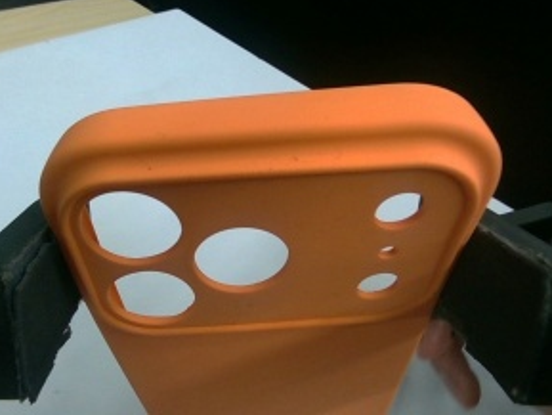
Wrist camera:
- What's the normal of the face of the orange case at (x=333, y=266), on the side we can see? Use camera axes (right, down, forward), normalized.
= [0.11, 0.66, -0.74]
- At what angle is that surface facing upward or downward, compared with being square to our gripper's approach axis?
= 20° down
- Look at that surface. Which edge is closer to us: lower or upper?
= upper
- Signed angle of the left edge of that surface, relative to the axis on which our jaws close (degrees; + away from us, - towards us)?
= 0
